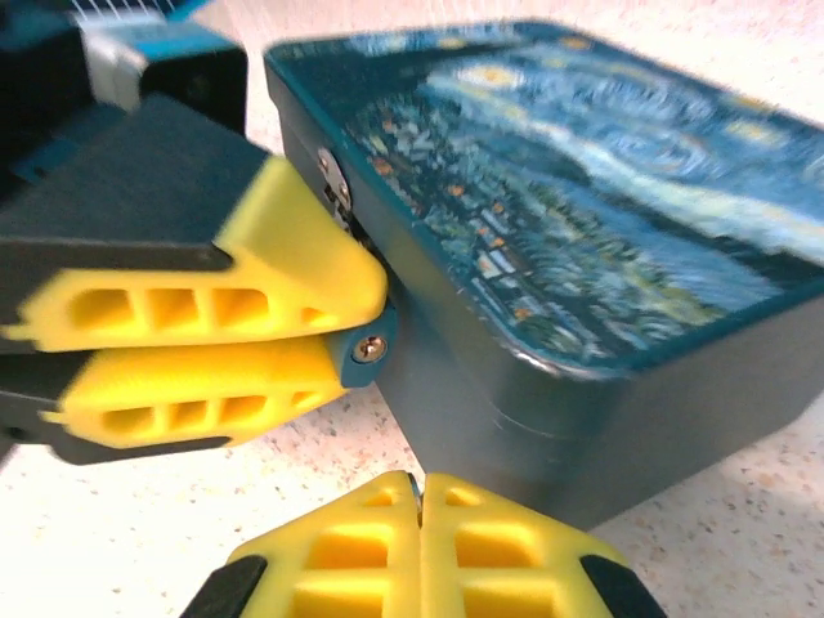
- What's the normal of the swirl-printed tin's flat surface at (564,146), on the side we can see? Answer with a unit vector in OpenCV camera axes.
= (0.06, -0.67, -0.74)
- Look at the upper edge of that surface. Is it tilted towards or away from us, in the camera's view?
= away from us
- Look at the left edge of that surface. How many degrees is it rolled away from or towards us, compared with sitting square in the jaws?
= towards us by 5 degrees
